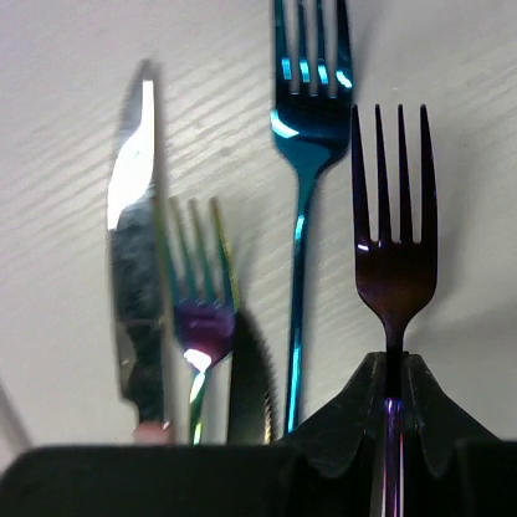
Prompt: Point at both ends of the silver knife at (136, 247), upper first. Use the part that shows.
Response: (133, 59) and (140, 424)

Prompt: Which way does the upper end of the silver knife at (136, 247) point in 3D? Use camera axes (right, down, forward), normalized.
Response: (0.05, -0.98, -0.20)

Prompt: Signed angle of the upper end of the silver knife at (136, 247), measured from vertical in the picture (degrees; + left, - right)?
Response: 1

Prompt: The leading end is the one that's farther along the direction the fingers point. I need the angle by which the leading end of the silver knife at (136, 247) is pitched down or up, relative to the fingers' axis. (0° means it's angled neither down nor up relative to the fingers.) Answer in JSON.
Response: {"direction": "up", "degrees": 56}

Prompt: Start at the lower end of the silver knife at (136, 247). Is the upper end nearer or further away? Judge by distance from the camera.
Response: Nearer

